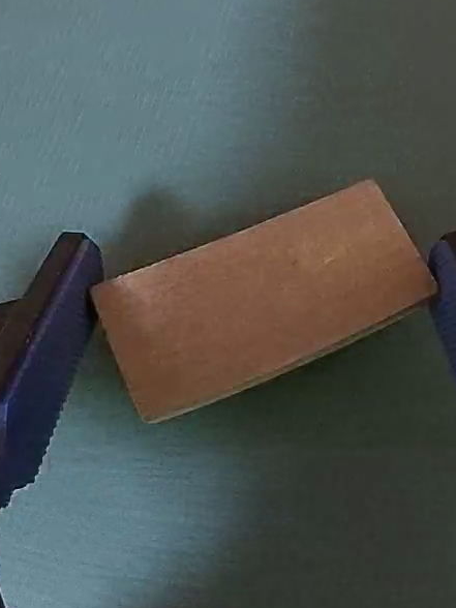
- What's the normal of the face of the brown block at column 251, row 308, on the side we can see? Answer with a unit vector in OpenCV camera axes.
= (-0.01, -0.37, -0.93)
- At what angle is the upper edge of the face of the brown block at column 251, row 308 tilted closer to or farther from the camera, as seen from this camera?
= 21 degrees farther
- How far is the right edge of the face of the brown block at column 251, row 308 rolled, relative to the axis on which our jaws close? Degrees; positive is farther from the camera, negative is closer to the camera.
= 2
